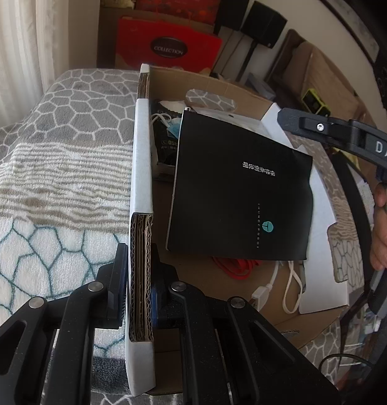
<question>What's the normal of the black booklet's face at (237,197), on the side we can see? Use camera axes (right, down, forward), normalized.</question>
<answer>x=0.33, y=-0.19, z=-0.93</answer>
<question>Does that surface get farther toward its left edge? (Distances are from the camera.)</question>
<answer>no</answer>
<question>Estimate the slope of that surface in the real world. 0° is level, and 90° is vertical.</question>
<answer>17°</answer>
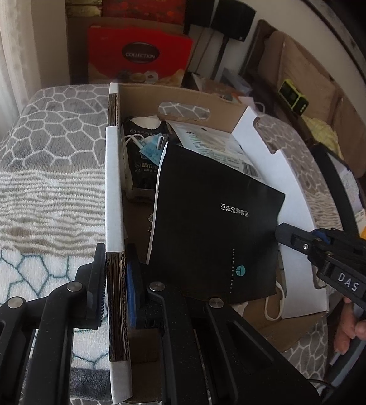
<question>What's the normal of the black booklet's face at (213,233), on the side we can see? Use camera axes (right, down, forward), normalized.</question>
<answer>x=0.46, y=-0.26, z=-0.85</answer>
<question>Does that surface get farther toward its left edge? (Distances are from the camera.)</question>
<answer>no</answer>
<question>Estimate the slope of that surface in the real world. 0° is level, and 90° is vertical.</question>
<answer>15°</answer>
